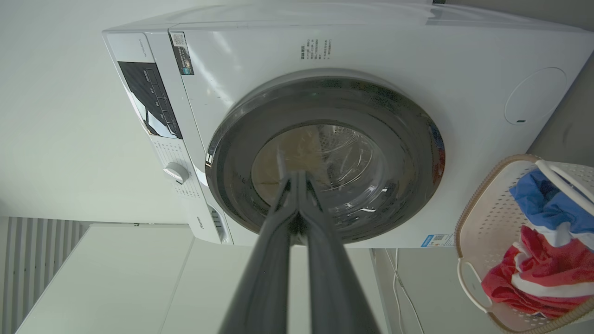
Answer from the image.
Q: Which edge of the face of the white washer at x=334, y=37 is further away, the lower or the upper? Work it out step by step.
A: Normal (right, down, forward): (-0.02, 0.65, -0.76)
Result: the lower edge
